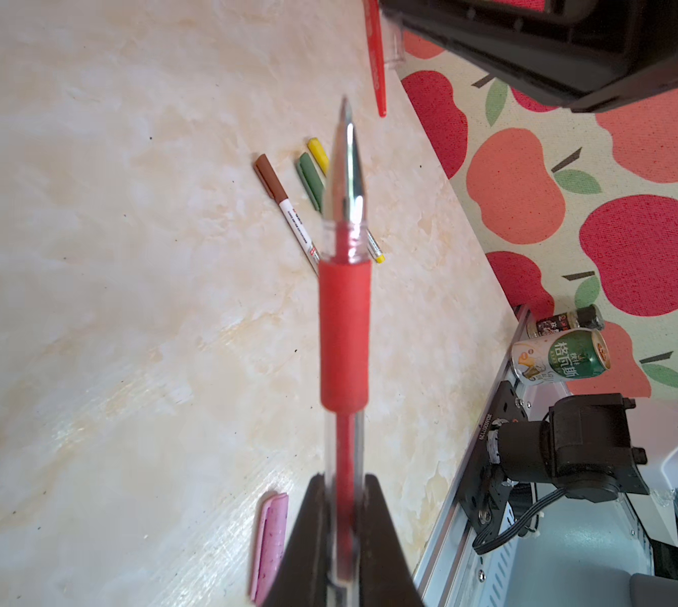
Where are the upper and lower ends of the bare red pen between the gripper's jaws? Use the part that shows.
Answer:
x=346, y=98 and x=344, y=604
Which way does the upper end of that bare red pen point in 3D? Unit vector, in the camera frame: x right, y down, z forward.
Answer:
x=0.00, y=-0.96, z=-0.26
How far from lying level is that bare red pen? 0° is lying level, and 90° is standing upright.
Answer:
27 degrees
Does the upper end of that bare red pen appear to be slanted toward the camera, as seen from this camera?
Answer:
yes
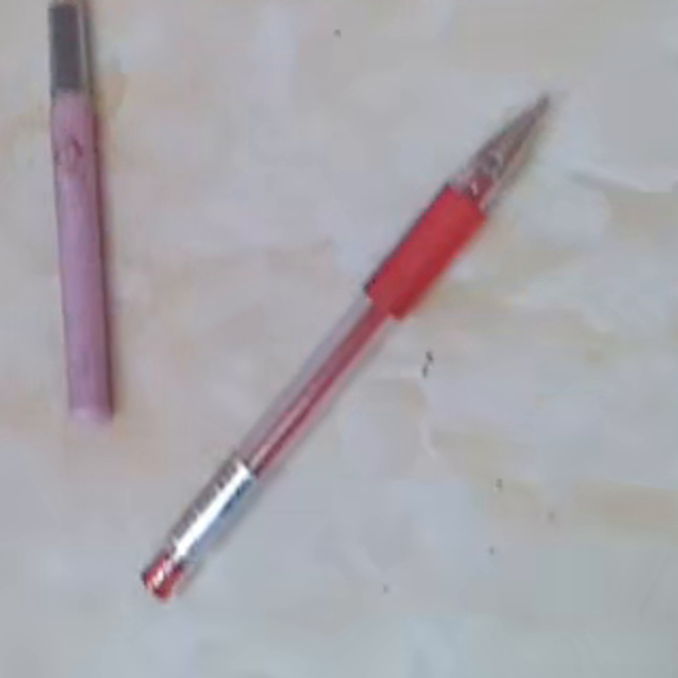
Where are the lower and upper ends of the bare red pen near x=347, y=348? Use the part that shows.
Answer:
x=149, y=591 and x=550, y=97
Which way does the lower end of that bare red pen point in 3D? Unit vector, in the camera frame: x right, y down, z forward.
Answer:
x=-0.63, y=0.75, z=0.22
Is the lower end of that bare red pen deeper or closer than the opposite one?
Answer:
deeper
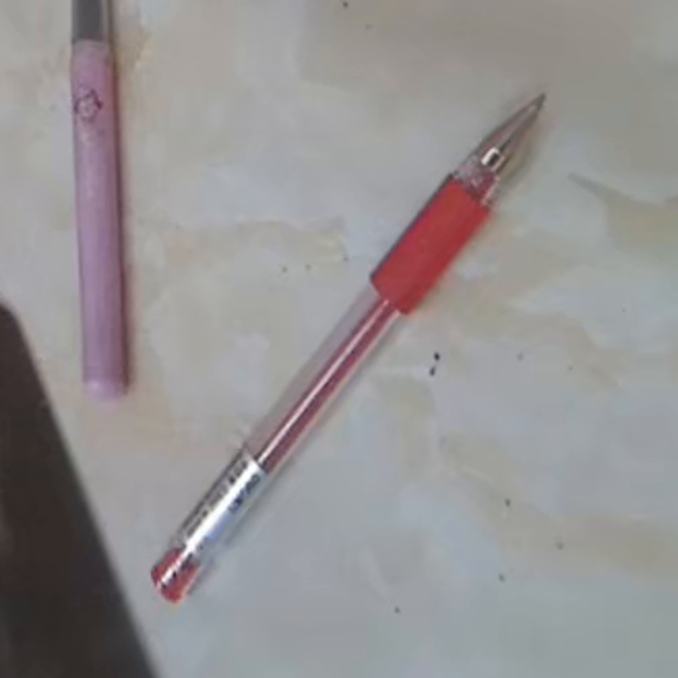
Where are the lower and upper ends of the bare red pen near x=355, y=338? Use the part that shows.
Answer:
x=159, y=590 and x=541, y=97
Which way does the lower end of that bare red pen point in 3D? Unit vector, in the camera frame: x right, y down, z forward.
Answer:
x=-0.63, y=0.71, z=0.30
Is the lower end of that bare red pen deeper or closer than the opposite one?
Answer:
deeper
